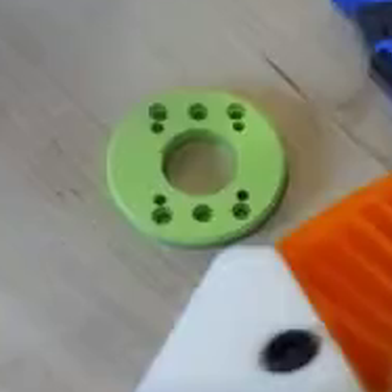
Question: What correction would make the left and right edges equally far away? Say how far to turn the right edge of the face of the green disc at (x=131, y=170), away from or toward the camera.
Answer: Turn it away from the camera by 5 degrees

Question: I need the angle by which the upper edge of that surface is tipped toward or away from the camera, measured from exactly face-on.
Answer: Away by 16 degrees

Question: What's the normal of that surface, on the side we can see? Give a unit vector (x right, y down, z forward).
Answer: (-0.03, -0.24, -0.97)

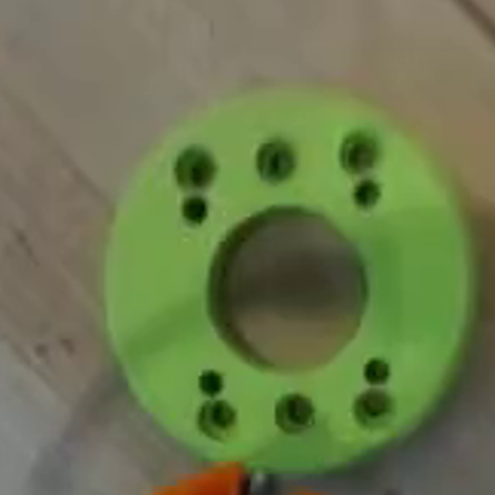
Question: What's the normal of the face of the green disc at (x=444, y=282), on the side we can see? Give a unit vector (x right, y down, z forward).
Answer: (-0.11, -0.02, -0.99)

